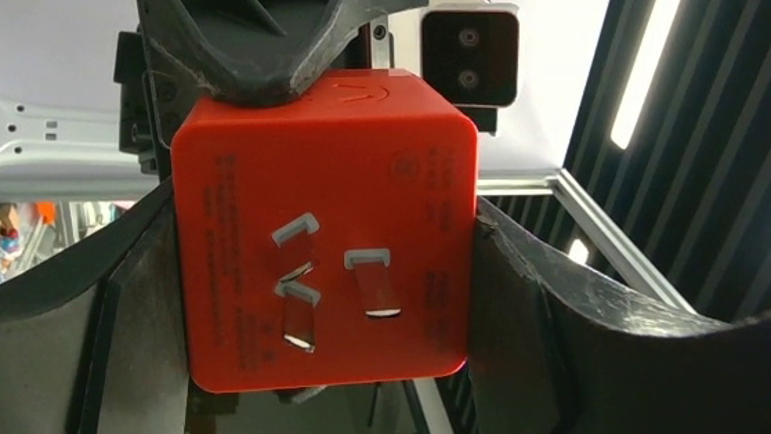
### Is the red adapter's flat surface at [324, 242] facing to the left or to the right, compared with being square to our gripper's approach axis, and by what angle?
Right by 8°

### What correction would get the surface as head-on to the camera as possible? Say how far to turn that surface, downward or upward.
Turn it up by 24°

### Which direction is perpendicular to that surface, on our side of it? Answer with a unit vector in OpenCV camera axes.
[0.17, 0.36, -0.92]

